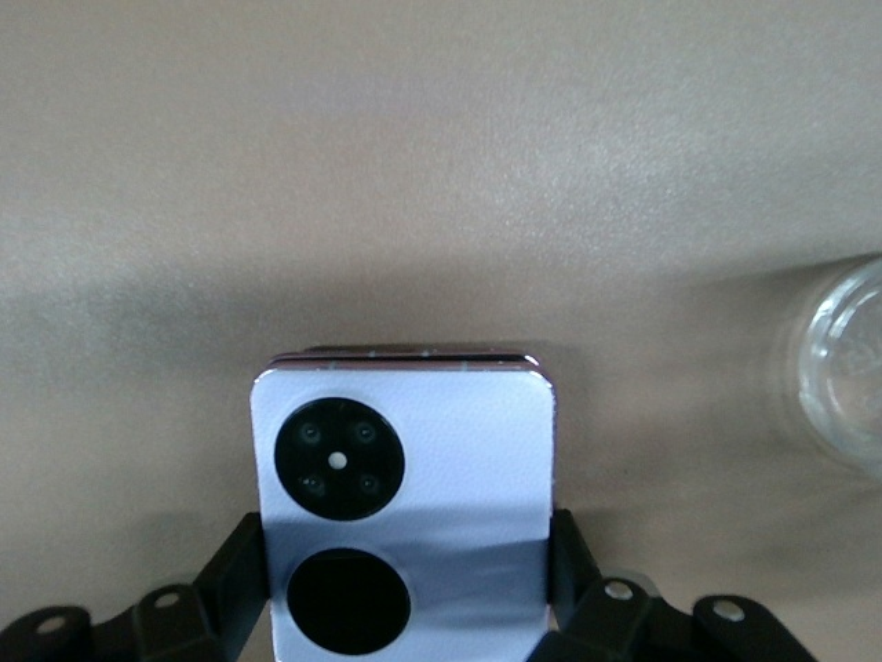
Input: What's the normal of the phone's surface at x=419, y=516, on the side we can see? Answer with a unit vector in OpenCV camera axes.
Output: [0.00, 0.18, -0.98]
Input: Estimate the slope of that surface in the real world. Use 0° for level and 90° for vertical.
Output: 3 degrees
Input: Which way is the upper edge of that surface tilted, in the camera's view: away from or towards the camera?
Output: Towards
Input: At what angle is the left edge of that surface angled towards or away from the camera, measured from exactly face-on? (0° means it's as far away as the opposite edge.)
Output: Away by 2 degrees
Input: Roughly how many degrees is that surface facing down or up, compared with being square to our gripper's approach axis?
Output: Down by 4 degrees
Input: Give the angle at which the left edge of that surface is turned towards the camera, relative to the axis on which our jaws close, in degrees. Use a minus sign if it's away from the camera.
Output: 0
